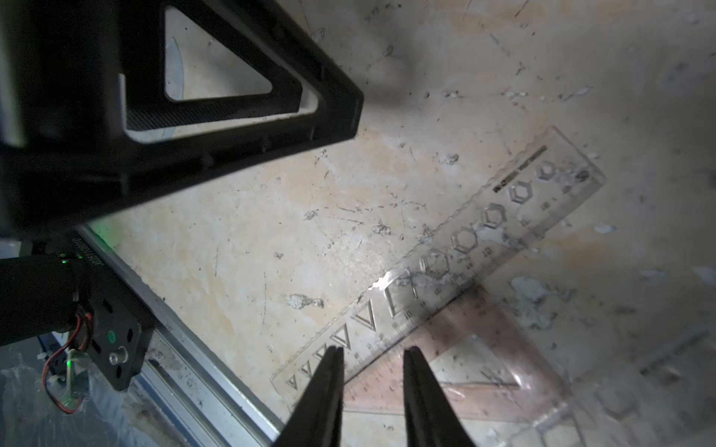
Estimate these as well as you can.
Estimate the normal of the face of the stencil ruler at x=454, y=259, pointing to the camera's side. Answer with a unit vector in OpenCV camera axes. (-0.38, 0.06, -0.92)
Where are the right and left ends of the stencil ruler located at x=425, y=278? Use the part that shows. x=587, y=157 and x=275, y=390
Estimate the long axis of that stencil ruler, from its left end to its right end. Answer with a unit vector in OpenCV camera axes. (0.71, -0.61, -0.34)
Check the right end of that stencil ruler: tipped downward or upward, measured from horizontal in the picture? up
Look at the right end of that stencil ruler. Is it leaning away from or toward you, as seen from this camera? toward
